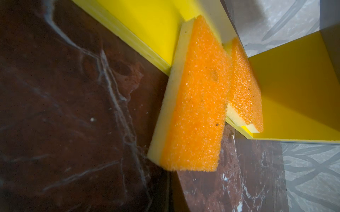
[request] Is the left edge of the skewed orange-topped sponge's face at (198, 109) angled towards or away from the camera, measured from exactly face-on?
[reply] Towards
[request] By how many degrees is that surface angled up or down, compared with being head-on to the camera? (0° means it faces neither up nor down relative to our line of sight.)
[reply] 3° up
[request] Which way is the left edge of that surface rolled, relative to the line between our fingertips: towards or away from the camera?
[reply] Towards
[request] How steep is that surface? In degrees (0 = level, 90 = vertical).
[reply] 7°
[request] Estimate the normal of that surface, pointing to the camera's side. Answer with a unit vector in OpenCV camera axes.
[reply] x=0.62, y=-0.05, z=-0.78
